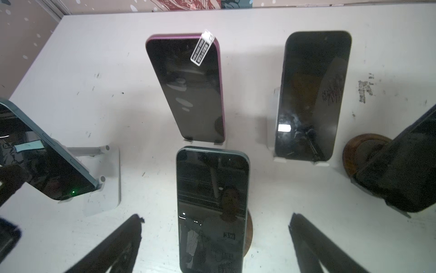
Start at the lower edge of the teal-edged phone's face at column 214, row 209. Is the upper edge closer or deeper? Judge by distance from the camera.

Closer.

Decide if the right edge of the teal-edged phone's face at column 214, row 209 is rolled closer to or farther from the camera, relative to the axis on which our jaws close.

Closer to the camera.

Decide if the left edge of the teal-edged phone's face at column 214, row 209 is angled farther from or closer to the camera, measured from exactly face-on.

Farther from the camera.

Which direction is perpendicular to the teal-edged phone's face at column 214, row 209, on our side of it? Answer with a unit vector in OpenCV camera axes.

[-0.18, 0.26, -0.95]

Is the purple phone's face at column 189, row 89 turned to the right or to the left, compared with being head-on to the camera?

To the left.

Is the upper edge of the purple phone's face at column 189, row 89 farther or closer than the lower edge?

Closer.

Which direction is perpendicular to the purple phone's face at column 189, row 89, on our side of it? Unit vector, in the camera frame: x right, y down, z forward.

[-0.17, 0.80, -0.58]

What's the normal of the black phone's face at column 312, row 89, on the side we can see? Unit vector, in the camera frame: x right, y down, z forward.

[-0.18, 0.25, -0.95]

